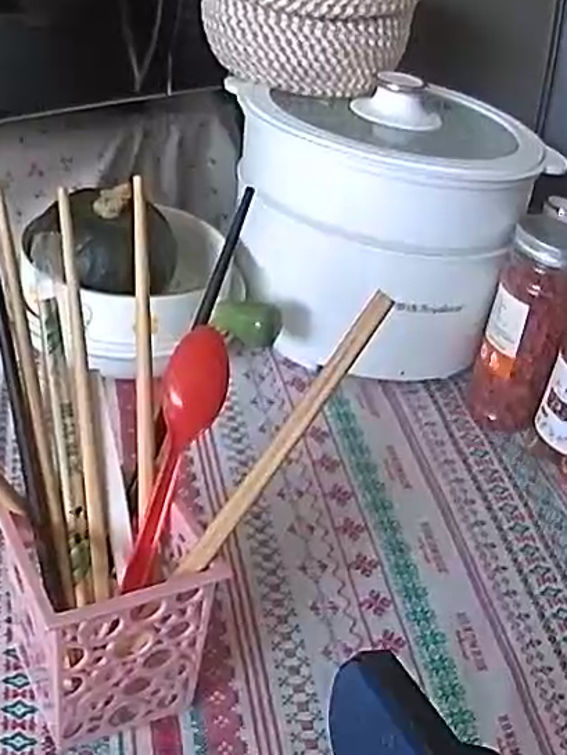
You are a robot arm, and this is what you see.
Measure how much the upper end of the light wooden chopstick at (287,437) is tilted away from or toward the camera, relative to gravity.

23 deg away.

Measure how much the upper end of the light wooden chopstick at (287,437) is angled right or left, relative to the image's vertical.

36 deg right.

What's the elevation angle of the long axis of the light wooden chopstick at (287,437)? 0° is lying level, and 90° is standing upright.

58 deg.

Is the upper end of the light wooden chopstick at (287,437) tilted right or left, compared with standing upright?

Right.

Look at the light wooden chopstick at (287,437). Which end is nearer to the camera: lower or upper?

Upper.

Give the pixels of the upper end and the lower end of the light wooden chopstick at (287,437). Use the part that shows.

(385,294) and (183,577)

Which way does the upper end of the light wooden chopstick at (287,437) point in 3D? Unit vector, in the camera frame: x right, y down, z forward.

[0.56, -0.81, -0.17]

